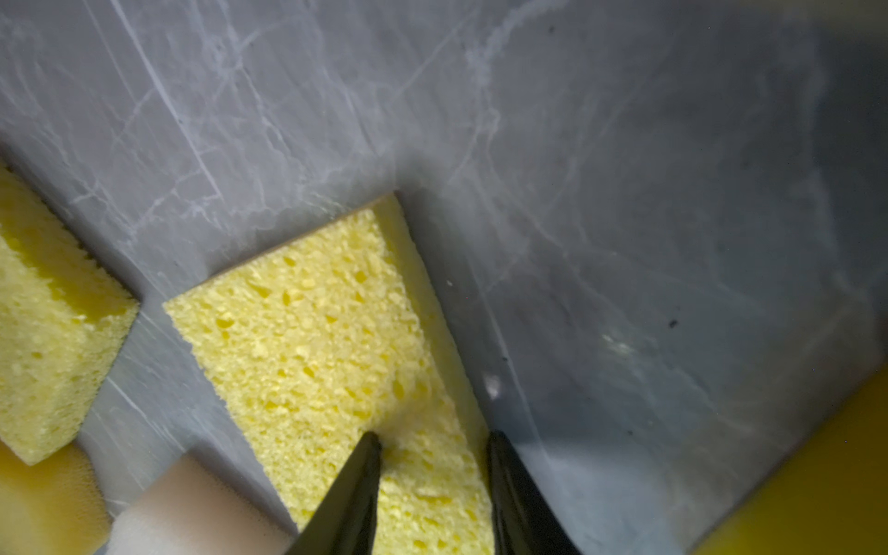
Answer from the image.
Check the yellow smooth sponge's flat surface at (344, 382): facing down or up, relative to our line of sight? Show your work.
Normal (right, down, forward): [-0.19, 0.34, -0.92]
Result: Down.
